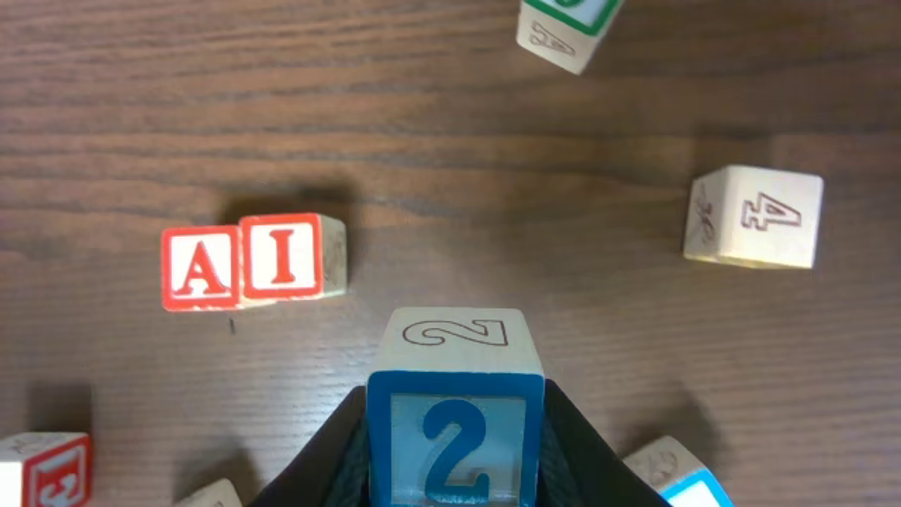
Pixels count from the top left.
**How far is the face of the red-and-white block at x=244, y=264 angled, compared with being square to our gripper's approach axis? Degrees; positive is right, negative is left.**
-5

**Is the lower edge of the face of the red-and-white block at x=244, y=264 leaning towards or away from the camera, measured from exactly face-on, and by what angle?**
towards by 1°

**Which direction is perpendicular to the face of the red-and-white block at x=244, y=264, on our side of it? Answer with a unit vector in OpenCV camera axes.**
(-0.07, -0.03, -1.00)

